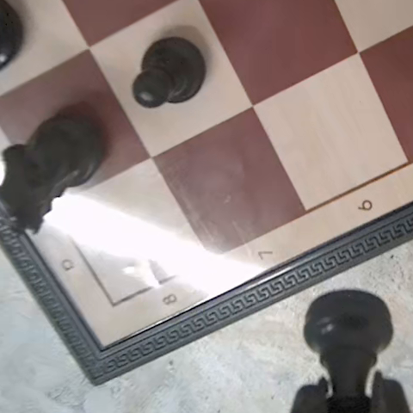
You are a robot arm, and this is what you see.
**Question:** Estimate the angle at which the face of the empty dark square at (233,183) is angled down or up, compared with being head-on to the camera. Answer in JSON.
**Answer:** {"direction": "down", "degrees": 24}

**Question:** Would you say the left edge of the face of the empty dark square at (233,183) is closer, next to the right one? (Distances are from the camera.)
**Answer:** no

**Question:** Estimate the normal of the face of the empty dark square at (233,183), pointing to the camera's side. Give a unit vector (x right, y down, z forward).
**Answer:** x=-0.21, y=0.43, z=-0.88

